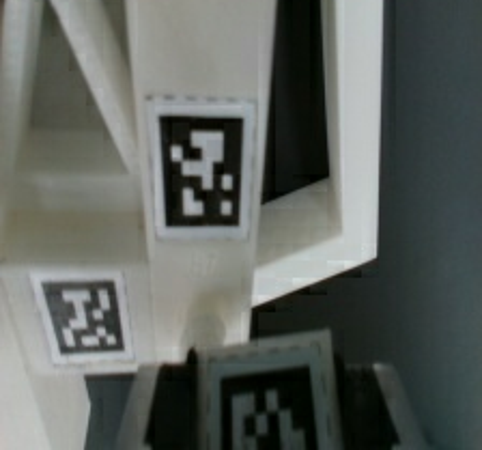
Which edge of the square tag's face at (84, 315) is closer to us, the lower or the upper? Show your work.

Normal (right, down, forward): (0.07, 0.70, -0.71)
Result: upper

